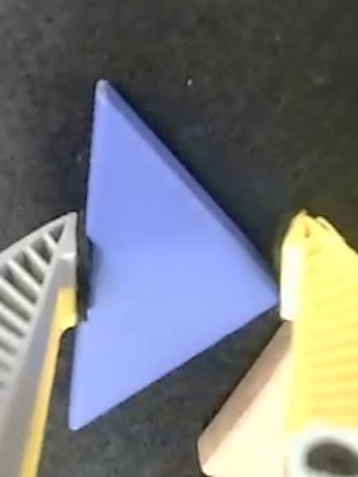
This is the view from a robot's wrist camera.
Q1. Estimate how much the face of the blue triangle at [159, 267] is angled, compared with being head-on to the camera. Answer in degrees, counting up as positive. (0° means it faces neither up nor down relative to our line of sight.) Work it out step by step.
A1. Normal (right, down, forward): (0.04, 0.52, -0.86)
Result: -33

